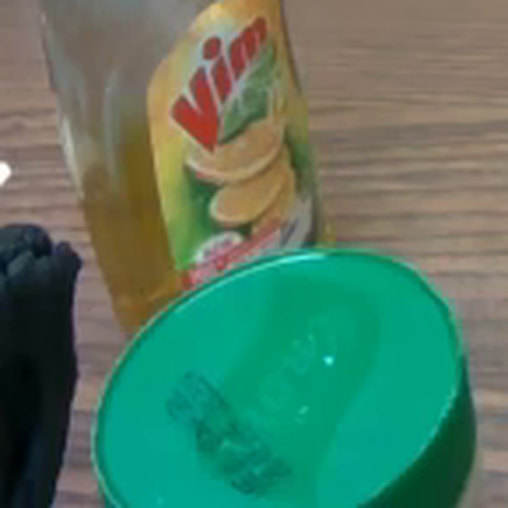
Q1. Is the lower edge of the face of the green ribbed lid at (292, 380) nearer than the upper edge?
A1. Yes.

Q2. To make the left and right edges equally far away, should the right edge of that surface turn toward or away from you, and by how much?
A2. Turn it 13° away from me.

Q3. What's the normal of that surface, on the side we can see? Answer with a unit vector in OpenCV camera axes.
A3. [-0.19, -0.71, -0.68]

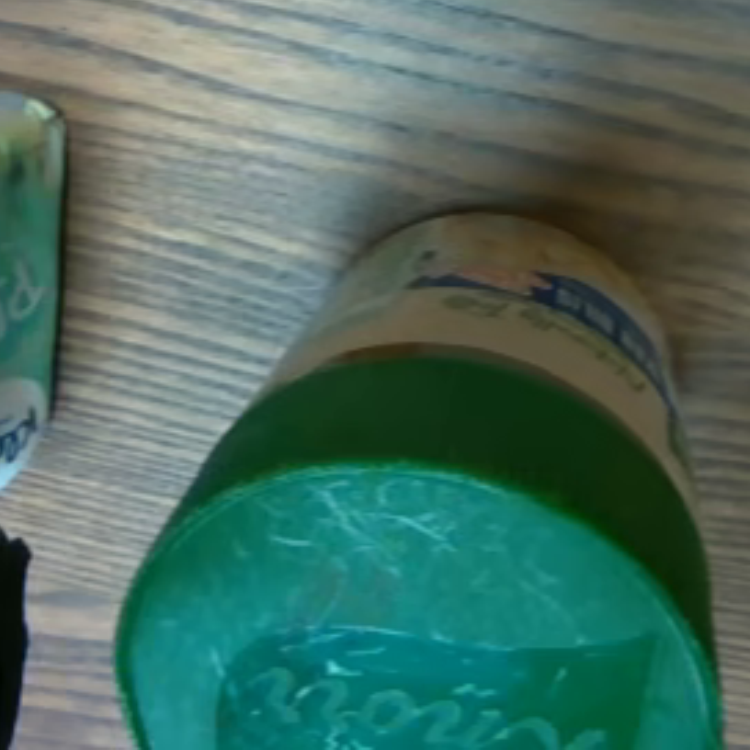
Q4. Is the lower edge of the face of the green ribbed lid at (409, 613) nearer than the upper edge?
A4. No.

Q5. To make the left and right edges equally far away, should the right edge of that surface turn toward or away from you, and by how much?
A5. Turn it 12° away from me.

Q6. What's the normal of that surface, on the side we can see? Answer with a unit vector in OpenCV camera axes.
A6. [-0.20, 0.41, -0.89]

